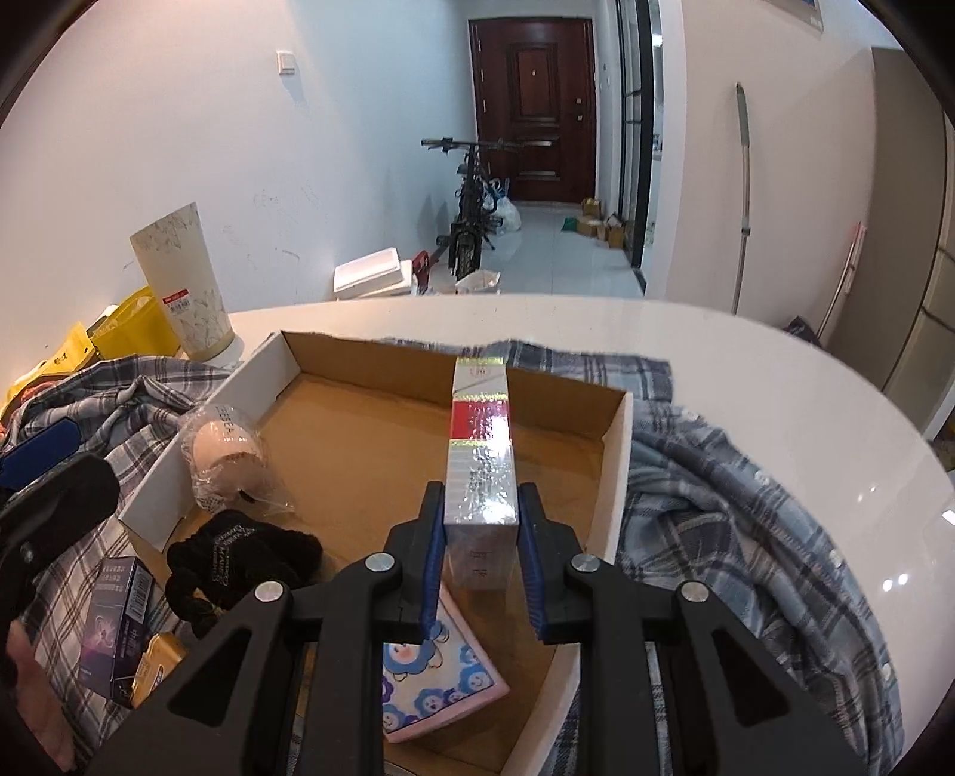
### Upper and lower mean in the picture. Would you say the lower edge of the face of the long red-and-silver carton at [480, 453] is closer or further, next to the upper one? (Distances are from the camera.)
Closer.

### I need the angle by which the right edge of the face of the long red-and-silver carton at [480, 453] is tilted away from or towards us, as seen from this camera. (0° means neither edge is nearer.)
Towards by 3°.

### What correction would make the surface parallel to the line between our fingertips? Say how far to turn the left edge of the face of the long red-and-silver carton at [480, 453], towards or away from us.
Turn it towards us by 3°.

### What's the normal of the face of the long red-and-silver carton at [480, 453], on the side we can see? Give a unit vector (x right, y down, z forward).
x=-0.05, y=-0.76, z=-0.65

